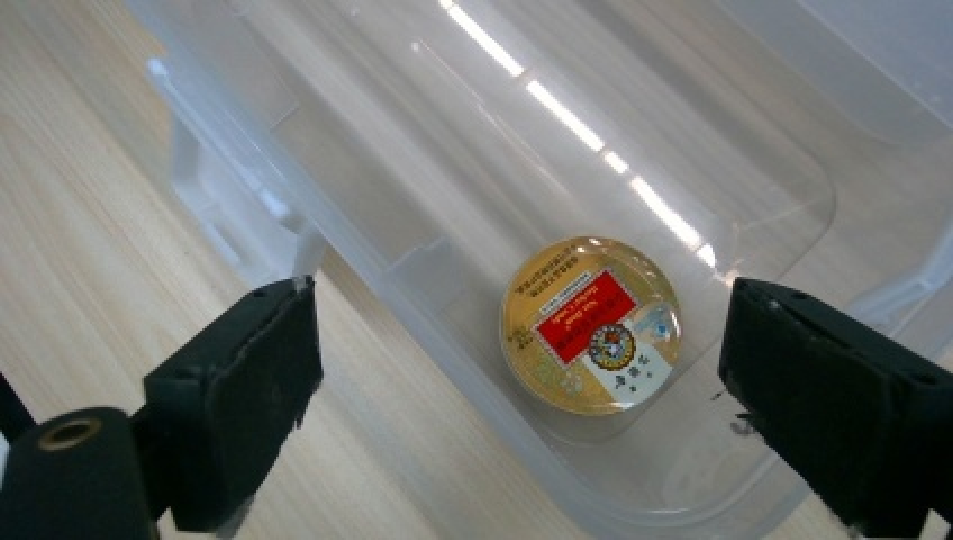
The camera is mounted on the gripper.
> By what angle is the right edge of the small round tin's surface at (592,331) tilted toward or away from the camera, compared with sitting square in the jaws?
Toward the camera by 2°.
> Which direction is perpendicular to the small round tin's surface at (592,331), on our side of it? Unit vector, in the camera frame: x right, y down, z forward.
x=-0.03, y=-0.17, z=-0.98
